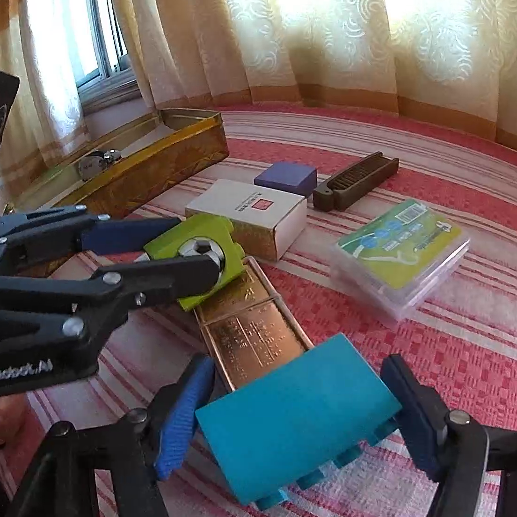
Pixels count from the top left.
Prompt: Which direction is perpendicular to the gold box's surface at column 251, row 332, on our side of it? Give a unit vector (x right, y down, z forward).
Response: x=-0.18, y=-0.69, z=-0.71

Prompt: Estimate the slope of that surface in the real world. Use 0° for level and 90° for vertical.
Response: 2 deg

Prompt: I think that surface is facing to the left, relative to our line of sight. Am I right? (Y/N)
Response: Y

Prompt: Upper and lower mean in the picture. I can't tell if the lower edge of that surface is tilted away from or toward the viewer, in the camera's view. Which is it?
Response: toward the viewer

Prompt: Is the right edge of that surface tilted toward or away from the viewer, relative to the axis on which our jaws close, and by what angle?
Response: 5 deg toward the viewer

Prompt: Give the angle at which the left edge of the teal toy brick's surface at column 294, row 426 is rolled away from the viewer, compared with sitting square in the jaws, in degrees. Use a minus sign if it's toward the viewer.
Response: 4

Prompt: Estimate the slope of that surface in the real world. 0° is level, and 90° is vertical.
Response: 1 deg

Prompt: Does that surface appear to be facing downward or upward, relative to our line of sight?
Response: upward

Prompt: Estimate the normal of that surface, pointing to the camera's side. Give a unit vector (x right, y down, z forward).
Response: x=-0.17, y=-0.69, z=-0.70

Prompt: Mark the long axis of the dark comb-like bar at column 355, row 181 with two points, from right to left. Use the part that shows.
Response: column 396, row 156 and column 315, row 207

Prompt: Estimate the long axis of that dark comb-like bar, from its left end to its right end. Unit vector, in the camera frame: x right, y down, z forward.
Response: x=0.75, y=-0.55, z=0.37

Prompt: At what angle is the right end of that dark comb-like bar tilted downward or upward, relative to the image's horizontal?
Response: 32 deg upward

